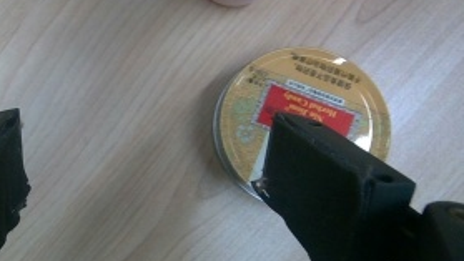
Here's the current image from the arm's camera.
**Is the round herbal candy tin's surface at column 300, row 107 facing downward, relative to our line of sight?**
nope

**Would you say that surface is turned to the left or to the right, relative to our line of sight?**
right

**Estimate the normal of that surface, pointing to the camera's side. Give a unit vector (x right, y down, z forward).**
(0.21, -0.12, -0.97)

